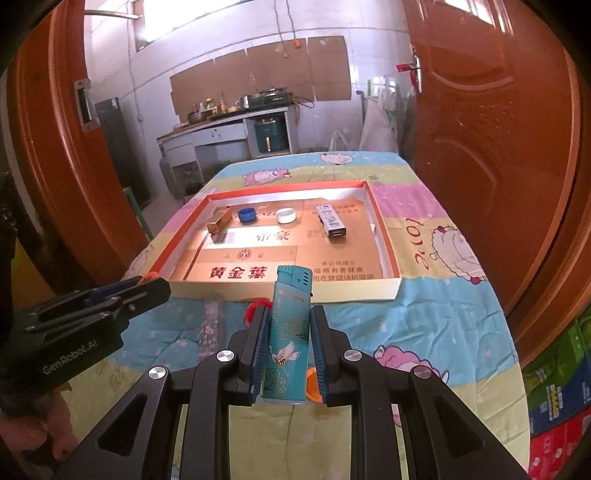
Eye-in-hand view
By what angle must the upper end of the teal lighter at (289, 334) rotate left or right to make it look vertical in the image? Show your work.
Ends: upper (295, 265); lower (284, 401)
Result: Turn it 4° left.
